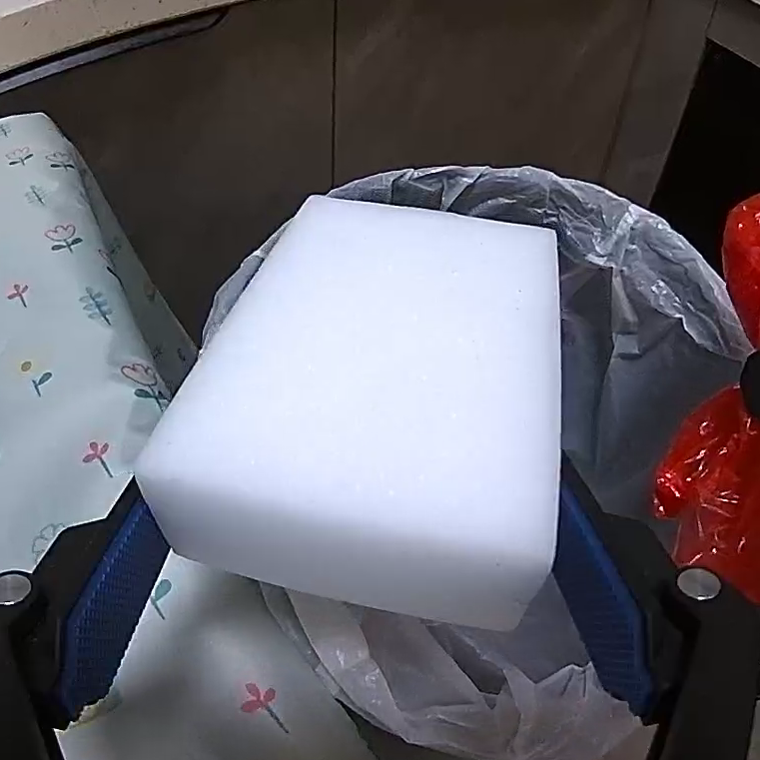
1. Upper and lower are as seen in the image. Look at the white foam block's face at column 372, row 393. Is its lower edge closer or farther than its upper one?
closer
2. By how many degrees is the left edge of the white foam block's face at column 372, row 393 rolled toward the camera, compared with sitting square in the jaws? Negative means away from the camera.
0
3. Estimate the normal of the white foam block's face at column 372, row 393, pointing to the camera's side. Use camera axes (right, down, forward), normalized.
(0.04, -0.69, -0.72)
